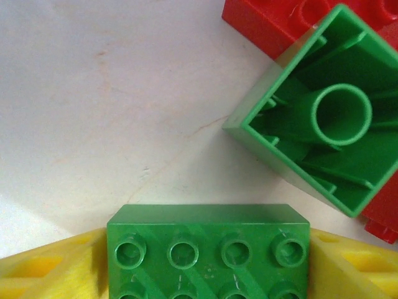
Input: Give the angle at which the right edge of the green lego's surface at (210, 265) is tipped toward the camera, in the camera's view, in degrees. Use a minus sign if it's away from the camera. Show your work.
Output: Normal (right, down, forward): (0.01, 0.04, -1.00)
Result: -3
